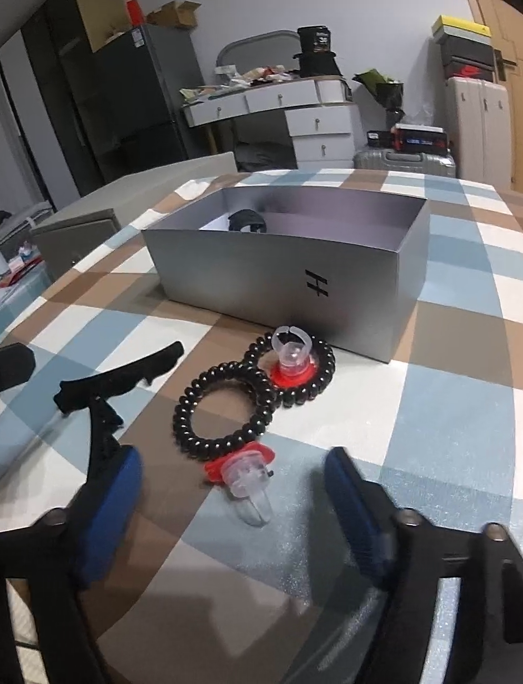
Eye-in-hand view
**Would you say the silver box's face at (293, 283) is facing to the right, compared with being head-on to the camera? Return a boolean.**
false

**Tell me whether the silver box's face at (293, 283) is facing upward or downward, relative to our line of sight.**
down

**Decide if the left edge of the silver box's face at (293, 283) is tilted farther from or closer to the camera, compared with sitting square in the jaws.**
farther

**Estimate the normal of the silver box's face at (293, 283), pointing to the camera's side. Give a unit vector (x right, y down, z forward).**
x=-0.56, y=0.59, z=-0.58

